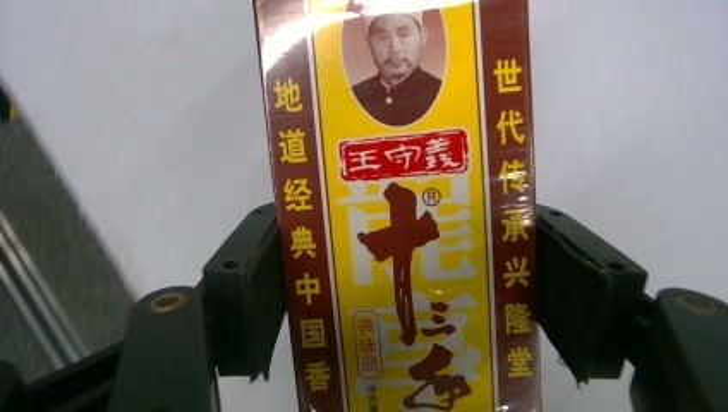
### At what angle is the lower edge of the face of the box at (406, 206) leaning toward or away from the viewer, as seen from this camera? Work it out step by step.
Normal (right, down, forward): [-0.01, 0.08, -1.00]
Result: 5° away from the viewer.

